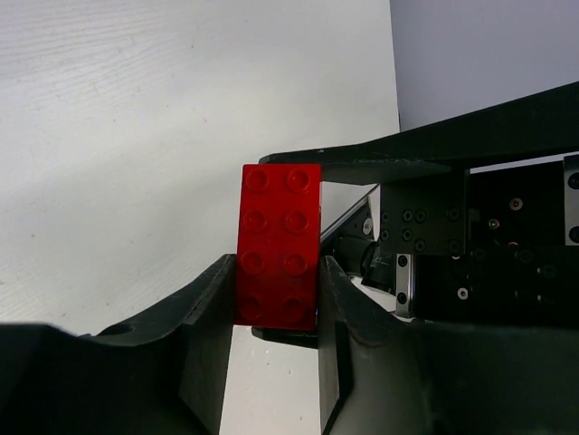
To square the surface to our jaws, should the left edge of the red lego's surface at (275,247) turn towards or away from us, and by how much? Turn it towards us by 3°.
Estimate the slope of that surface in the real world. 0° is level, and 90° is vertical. 54°.
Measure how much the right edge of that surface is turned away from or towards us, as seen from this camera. Towards us by 5°.
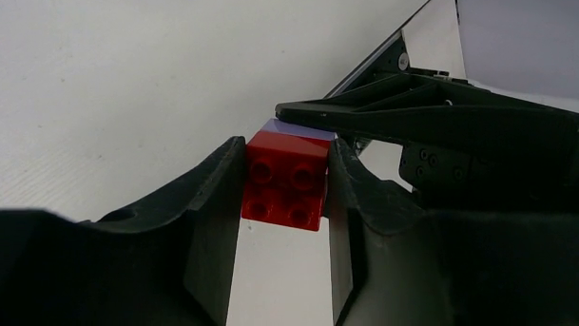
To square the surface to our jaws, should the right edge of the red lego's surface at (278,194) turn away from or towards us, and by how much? Turn it away from us by 7°.
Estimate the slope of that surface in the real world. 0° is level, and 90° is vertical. 50°.
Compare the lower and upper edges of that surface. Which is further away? The lower edge.
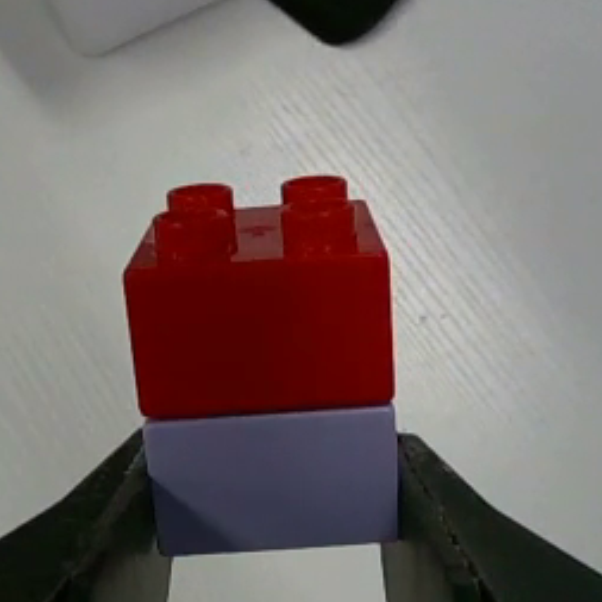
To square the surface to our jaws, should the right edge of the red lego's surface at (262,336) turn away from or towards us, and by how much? Turn it away from us by 2°.
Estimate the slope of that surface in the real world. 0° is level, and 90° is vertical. 34°.
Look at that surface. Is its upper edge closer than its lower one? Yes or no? Yes.
